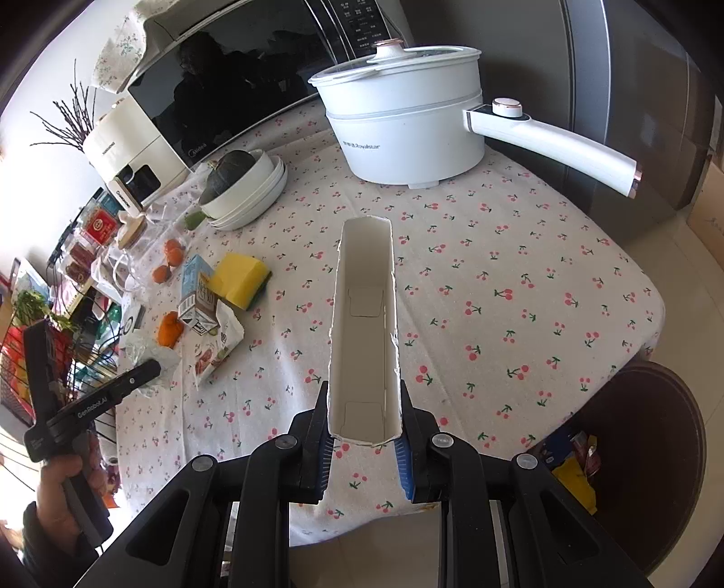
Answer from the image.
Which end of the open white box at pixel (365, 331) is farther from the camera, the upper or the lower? the upper end
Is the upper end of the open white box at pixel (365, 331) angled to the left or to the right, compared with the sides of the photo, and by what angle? 0°
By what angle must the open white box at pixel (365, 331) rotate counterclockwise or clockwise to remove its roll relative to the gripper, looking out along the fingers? 0°
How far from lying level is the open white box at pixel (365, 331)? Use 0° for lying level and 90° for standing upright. 11°
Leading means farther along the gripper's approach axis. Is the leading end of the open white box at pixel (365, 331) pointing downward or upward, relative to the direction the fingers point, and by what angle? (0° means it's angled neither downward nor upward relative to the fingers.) 55° upward
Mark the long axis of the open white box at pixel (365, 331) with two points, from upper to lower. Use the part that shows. (365, 216) and (366, 446)
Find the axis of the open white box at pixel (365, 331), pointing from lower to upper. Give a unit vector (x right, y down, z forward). [0.00, -0.91, 0.42]
